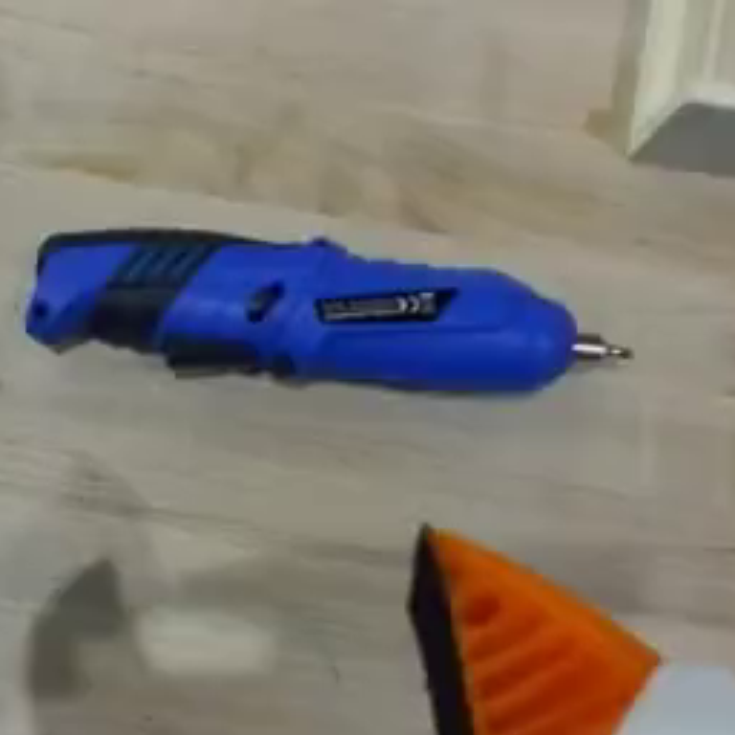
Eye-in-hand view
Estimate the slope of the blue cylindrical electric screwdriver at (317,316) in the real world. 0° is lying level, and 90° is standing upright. 2 degrees
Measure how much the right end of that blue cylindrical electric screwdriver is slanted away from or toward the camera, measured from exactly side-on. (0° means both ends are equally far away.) away from the camera by 3 degrees
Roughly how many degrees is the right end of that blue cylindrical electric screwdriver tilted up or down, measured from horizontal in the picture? down by 9 degrees
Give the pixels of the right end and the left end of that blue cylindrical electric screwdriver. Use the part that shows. (628,363) and (31,273)
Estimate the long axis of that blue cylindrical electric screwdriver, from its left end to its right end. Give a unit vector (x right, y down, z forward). (0.98, 0.17, 0.10)
